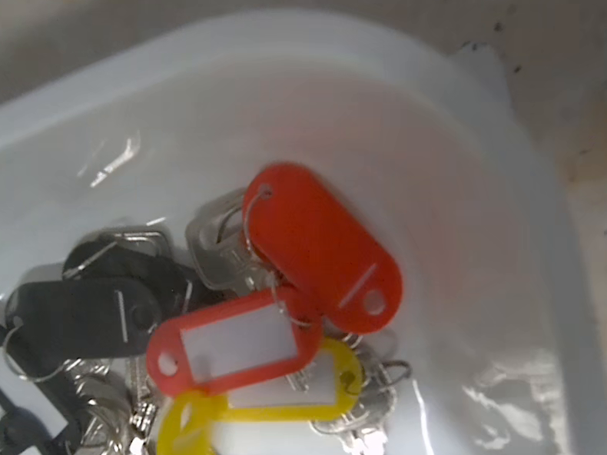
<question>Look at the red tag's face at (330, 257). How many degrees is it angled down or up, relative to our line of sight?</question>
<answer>4° up</answer>
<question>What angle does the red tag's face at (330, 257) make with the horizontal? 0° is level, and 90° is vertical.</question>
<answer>8°</answer>
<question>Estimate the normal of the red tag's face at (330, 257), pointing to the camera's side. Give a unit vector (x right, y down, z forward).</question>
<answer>(0.12, -0.13, -0.98)</answer>
